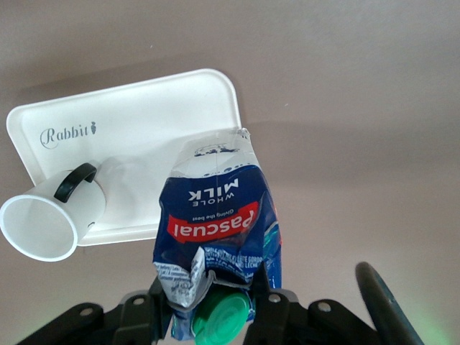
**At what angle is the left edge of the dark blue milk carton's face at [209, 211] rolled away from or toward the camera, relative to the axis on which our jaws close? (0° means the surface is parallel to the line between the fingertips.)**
4 degrees away from the camera.

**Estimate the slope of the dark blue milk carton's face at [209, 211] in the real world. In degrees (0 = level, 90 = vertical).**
76 degrees.

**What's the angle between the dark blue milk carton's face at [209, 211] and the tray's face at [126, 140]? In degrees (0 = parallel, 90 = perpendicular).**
76 degrees.

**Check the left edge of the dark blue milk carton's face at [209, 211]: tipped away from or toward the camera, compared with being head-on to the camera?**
Away from the camera.

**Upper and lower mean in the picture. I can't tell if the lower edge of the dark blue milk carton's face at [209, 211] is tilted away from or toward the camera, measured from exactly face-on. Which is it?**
Toward the camera.

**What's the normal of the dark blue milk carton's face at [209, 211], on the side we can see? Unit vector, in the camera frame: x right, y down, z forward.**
(-0.09, -0.80, -0.60)

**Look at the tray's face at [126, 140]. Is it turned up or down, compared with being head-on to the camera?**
Down.

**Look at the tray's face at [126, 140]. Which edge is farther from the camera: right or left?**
The left edge.

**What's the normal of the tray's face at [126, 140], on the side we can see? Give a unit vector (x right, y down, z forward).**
(-0.09, 0.40, -0.91)

